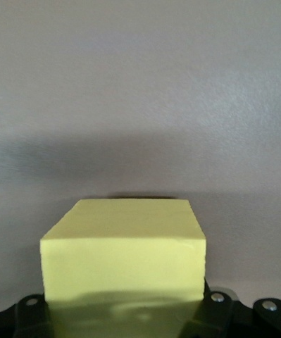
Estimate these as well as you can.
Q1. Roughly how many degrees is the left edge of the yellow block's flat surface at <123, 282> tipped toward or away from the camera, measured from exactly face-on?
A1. 3° away from the camera

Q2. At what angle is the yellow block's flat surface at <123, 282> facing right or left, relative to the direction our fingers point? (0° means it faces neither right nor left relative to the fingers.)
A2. 2° right

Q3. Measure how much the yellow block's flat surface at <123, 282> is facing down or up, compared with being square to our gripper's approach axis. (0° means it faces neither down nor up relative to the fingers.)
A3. 5° down

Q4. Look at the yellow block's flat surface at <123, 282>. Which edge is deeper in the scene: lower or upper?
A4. the lower edge

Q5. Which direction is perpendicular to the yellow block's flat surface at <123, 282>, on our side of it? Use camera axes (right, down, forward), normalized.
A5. [0.00, 0.19, -0.98]

